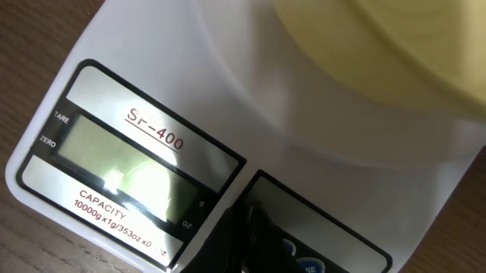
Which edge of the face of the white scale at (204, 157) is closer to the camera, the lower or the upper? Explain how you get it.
Normal (right, down, forward): (0.03, 0.14, -0.99)
Result: upper

